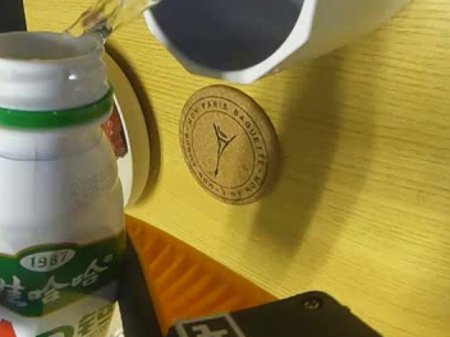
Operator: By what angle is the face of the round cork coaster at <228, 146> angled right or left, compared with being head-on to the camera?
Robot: 49 degrees left
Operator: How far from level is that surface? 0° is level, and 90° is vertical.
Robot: 2 degrees
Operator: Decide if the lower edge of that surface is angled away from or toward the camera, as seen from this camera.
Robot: away from the camera
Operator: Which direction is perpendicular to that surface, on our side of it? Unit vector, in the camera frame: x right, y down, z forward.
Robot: x=-0.72, y=0.34, z=-0.61
